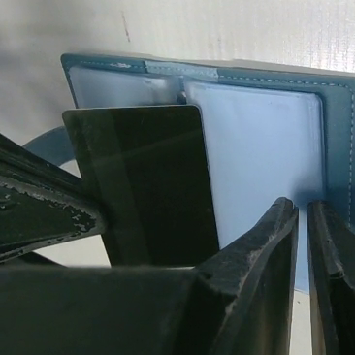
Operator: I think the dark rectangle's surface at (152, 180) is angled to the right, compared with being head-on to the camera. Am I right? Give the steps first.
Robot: Normal (right, down, forward): [-0.14, 0.44, -0.89]
Result: No
